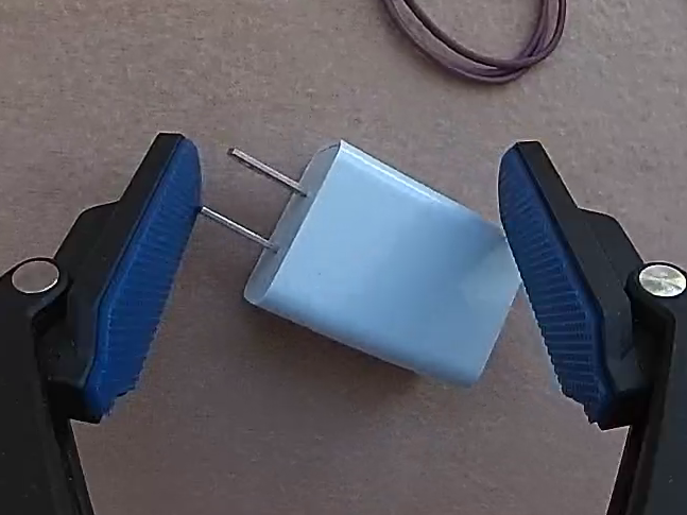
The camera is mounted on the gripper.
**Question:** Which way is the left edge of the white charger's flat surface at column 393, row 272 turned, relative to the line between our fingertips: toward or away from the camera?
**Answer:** Toward the camera

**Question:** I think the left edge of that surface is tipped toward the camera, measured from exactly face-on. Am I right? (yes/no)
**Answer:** Yes

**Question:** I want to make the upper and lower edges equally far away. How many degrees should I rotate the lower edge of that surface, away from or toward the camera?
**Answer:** Turn it toward the camera by 6°

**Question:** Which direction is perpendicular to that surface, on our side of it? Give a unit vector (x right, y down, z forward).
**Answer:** x=0.24, y=0.09, z=-0.97

